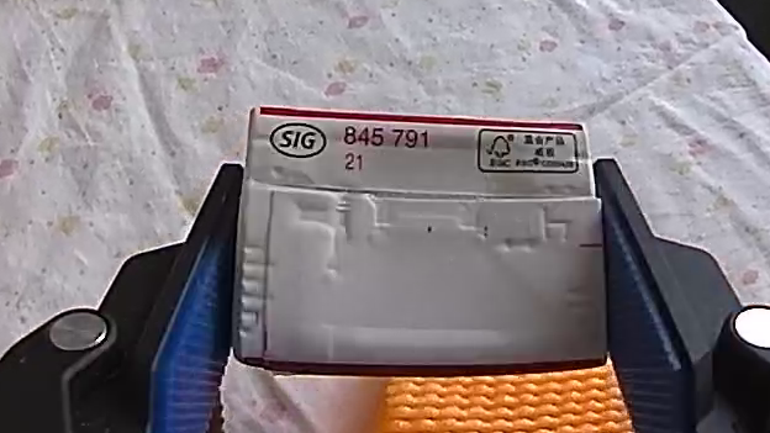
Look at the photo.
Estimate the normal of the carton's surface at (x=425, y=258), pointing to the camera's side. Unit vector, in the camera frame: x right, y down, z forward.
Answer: (0.04, -0.07, -1.00)
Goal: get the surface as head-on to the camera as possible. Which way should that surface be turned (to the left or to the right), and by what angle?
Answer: turn it 5° left
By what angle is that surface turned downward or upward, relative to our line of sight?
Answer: 1° up
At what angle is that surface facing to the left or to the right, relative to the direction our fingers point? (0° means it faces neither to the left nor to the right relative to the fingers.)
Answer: 4° right
